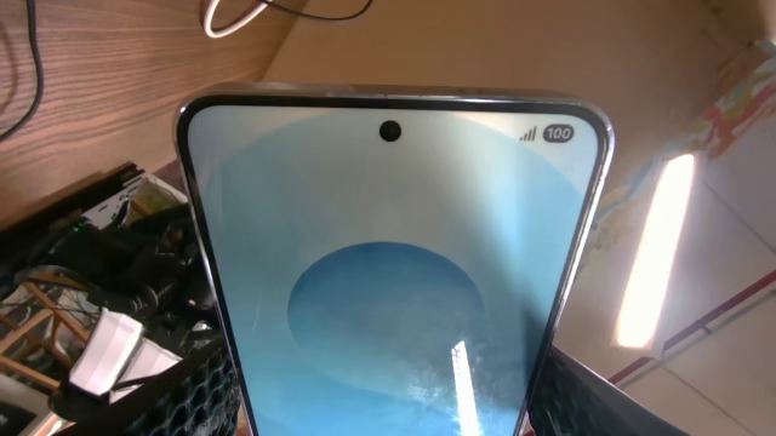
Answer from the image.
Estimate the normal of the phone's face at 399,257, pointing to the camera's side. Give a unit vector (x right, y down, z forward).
(-0.03, 0.44, -0.90)
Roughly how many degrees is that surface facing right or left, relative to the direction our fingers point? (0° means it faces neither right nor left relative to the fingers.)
1 degree left
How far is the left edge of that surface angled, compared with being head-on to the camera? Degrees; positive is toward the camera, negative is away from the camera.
0
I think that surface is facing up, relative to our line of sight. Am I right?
no
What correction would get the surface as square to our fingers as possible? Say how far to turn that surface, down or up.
turn it 1 degree up
